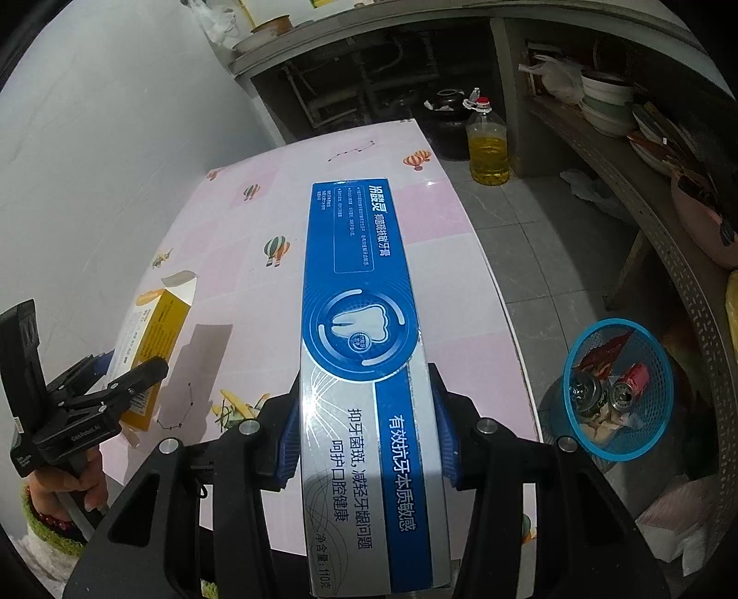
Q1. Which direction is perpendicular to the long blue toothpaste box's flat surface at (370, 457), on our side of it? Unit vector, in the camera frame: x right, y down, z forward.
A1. x=-0.02, y=-0.59, z=-0.81

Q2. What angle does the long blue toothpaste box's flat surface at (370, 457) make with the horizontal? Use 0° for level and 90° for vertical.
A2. 16°

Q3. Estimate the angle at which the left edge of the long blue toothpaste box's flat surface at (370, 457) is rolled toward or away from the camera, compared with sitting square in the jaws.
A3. 2° away from the camera

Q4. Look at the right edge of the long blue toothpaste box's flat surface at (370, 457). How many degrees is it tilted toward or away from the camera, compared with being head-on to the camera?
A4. 1° toward the camera

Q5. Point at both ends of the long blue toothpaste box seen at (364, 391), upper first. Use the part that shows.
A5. (344, 180) and (388, 594)

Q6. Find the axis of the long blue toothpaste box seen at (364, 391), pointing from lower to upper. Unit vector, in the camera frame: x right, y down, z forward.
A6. x=-0.11, y=-0.83, z=0.55

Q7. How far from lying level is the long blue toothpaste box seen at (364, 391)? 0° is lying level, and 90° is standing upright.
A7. 4°

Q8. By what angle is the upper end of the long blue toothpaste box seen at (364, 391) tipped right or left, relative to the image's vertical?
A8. 6° left

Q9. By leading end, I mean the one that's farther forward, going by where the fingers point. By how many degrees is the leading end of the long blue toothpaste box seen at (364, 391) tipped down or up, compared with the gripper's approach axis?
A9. 43° up

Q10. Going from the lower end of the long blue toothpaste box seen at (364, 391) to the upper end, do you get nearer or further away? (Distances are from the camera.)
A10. further away

